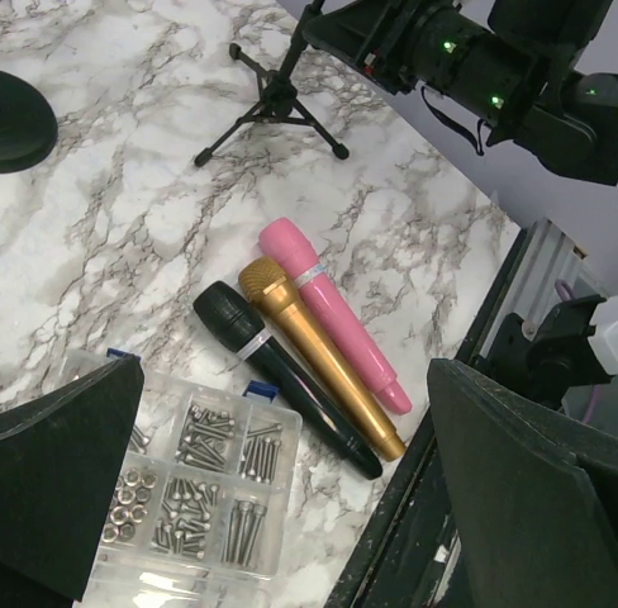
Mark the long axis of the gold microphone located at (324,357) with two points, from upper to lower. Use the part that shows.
(251,262) and (399,456)
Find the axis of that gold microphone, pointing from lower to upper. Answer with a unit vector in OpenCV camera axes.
(-0.61, -0.79, -0.03)
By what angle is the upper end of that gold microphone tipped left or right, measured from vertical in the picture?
37 degrees left
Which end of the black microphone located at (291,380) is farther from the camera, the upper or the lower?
lower
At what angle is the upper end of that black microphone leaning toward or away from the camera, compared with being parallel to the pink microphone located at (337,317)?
5 degrees toward
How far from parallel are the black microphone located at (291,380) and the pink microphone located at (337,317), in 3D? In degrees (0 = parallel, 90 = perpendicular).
9 degrees
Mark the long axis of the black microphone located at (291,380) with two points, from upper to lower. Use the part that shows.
(206,288) and (380,475)
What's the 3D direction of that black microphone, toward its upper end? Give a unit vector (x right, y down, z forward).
(-0.67, -0.74, -0.09)
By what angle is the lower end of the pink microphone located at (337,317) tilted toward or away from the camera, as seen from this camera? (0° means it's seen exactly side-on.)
3 degrees away
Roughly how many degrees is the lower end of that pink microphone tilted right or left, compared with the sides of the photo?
35 degrees right
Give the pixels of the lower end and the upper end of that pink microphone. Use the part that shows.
(405,413) and (270,223)
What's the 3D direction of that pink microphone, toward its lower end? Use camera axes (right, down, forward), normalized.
(0.58, 0.82, 0.00)
